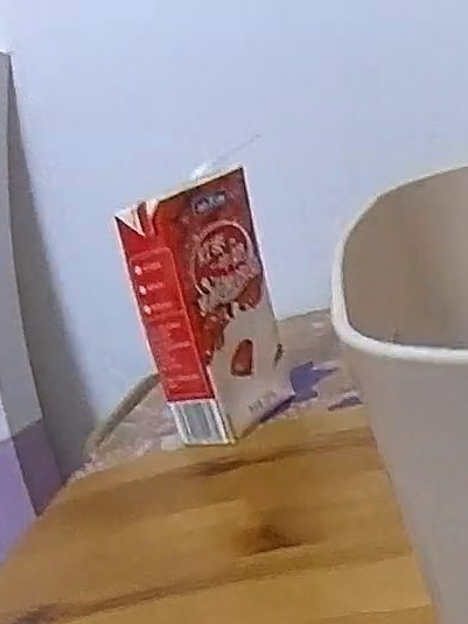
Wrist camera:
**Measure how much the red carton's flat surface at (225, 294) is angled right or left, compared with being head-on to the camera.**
right by 43 degrees

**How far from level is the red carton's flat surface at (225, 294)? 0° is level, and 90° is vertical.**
90 degrees

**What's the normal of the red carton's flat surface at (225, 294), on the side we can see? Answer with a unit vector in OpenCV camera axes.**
[0.69, -0.06, -0.72]

